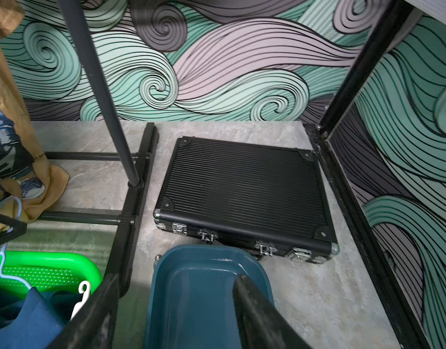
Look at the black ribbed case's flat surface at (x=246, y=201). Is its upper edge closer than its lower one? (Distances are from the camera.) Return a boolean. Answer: False
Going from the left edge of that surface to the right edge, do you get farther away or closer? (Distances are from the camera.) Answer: Farther away
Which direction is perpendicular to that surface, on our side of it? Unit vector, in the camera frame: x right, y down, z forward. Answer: x=0.12, y=-0.61, z=-0.78
